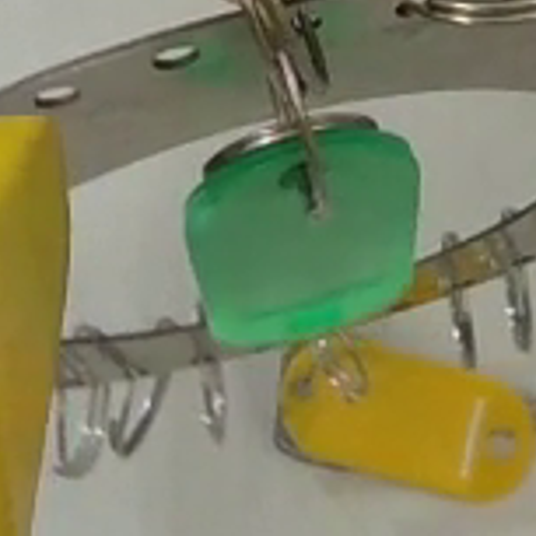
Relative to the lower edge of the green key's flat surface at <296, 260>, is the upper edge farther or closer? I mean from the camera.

Closer.

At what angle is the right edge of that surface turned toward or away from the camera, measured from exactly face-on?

1 degree away.

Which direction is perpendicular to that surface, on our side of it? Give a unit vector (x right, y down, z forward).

(0.00, 0.76, -0.65)

